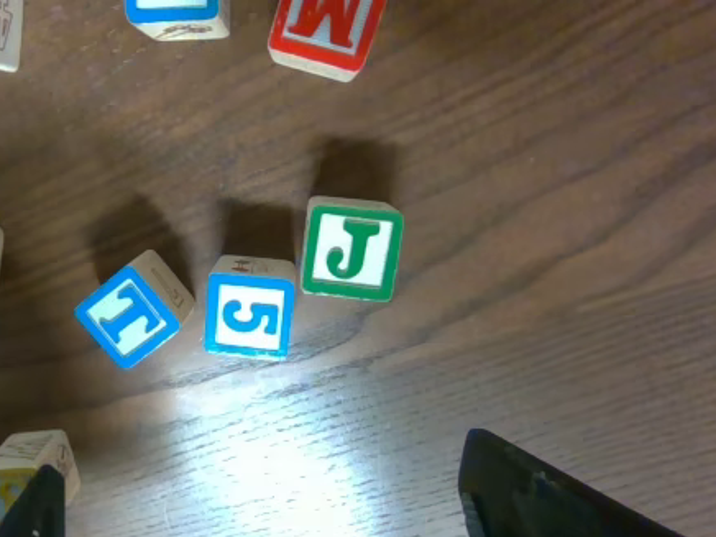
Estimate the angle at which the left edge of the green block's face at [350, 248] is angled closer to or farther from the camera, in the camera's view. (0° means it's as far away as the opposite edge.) 5 degrees closer to the camera
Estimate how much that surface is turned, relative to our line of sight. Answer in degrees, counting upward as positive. -11
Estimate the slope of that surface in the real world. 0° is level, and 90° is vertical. 0 degrees
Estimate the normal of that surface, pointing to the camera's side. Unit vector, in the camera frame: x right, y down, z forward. [0.10, 0.23, -0.97]
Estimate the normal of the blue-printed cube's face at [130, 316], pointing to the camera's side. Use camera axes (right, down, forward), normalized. [0.09, 0.22, -0.97]
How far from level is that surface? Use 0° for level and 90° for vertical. 1 degree
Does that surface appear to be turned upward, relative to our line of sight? no
